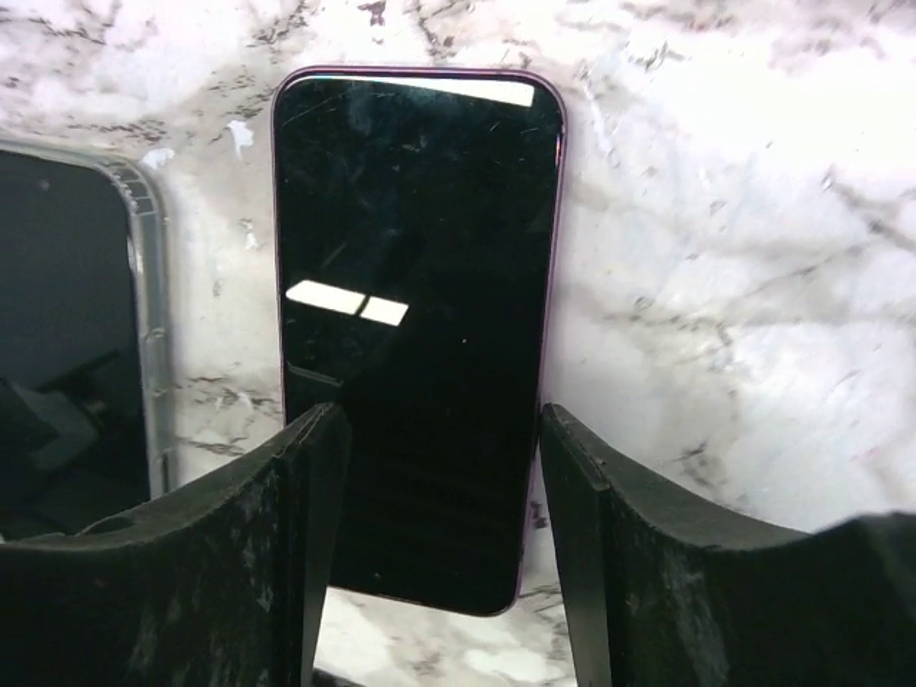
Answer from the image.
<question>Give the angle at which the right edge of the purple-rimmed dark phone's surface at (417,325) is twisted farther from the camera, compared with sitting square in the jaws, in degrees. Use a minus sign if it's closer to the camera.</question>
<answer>-10</answer>
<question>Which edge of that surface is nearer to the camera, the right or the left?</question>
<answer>Right.</answer>
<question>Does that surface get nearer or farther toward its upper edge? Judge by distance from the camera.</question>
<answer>Nearer.</answer>
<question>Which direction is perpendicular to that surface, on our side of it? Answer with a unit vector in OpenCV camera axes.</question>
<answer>x=-0.19, y=0.32, z=-0.93</answer>
